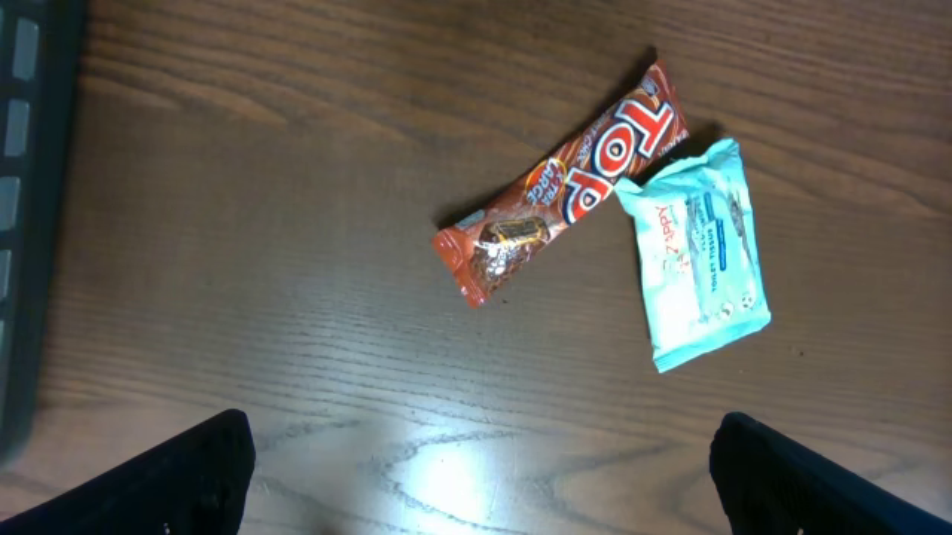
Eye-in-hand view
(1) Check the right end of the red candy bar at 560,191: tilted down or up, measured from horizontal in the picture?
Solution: up
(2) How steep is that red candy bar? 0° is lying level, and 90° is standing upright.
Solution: 1°
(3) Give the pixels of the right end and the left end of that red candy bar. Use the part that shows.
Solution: 684,91 and 450,280
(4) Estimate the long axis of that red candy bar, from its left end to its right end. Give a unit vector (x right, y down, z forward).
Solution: x=0.78, y=-0.63, z=-0.03
